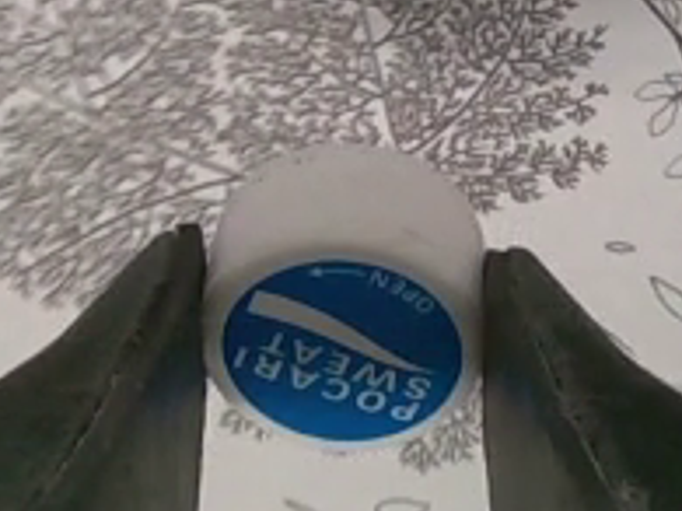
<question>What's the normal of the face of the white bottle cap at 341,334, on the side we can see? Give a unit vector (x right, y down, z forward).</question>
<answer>(-0.03, 0.61, -0.80)</answer>
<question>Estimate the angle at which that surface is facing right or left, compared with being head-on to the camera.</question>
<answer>Left by 2 deg.</answer>
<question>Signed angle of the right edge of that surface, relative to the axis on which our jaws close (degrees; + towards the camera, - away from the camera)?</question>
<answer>1</answer>
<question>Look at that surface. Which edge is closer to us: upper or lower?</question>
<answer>Upper.</answer>
